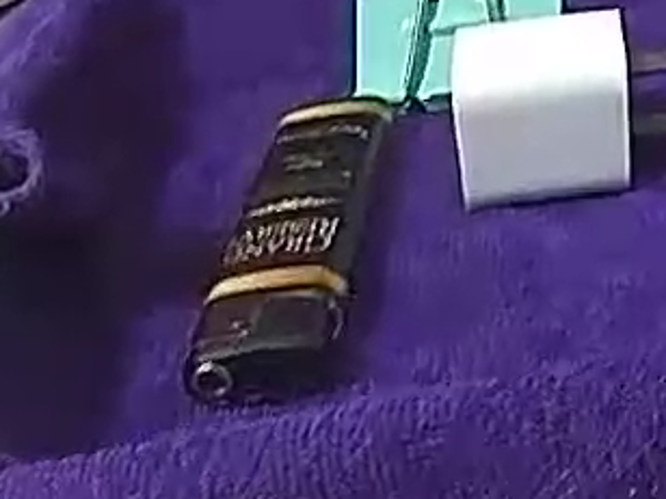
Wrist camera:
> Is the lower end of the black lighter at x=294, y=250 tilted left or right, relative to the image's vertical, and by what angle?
left by 19 deg
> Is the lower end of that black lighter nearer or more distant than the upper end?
nearer
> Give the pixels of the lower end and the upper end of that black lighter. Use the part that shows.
x=242, y=416 and x=355, y=87
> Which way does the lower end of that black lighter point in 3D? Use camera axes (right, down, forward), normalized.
x=-0.16, y=0.57, z=-0.80
